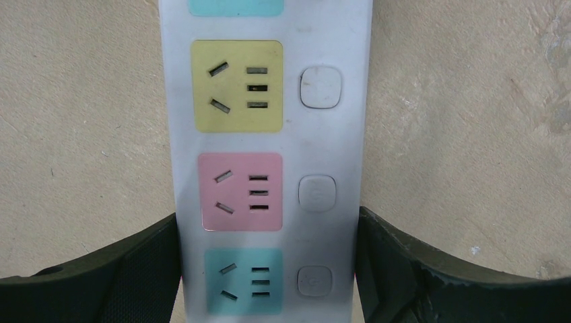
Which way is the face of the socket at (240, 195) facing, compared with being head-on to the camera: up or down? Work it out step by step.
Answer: Normal (right, down, forward): x=-0.01, y=0.17, z=-0.98
Result: Down
